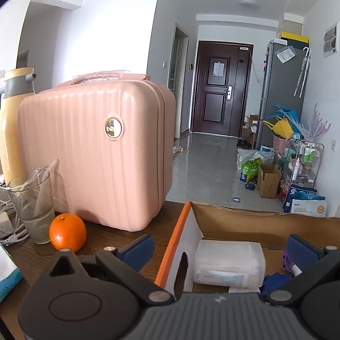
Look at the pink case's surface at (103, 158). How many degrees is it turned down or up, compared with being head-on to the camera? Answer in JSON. {"direction": "down", "degrees": 24}
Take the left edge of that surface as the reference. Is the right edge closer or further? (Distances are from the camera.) closer
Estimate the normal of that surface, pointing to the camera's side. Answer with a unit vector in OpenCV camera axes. [-0.27, 0.38, -0.89]
